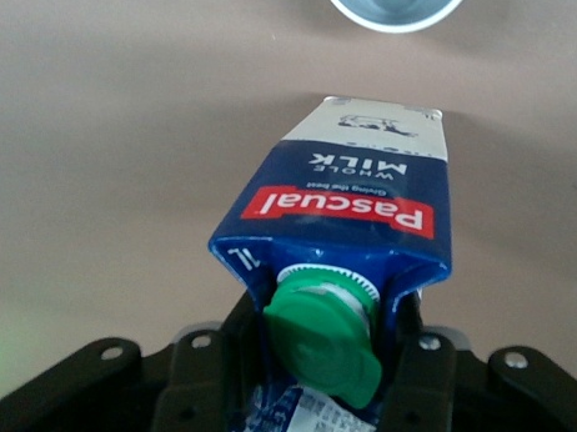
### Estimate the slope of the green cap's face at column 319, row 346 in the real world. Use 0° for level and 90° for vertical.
12°

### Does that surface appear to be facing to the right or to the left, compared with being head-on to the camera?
to the left

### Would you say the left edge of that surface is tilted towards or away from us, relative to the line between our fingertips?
away from us

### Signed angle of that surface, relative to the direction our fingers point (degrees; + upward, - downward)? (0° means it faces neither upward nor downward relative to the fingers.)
-10

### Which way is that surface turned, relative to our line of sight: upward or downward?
downward

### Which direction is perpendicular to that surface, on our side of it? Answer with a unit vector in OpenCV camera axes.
(-0.42, 0.39, -0.82)

